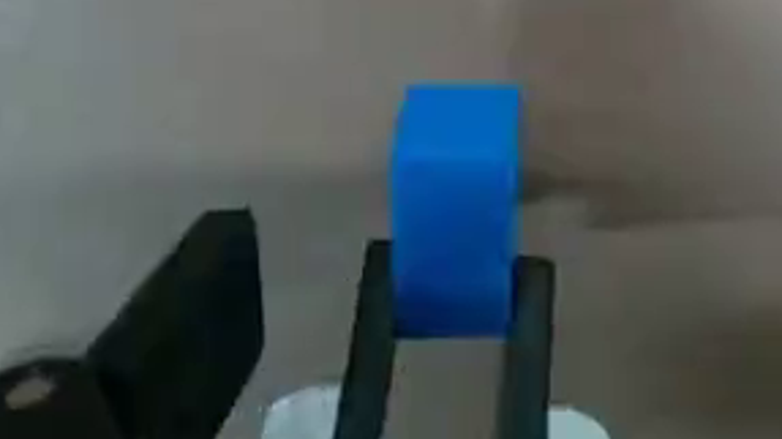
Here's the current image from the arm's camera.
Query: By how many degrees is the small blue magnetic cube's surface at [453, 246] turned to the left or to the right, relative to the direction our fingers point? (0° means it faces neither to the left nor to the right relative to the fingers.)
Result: to the right by 5°
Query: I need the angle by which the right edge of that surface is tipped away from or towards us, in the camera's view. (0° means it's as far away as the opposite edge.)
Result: towards us by 3°
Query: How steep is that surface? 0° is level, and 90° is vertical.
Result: 7°
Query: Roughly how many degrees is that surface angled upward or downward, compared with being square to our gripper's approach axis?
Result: downward by 8°
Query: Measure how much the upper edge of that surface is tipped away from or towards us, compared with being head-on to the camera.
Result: towards us by 36°
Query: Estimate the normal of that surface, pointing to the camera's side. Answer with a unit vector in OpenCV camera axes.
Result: [-0.10, 0.56, -0.82]
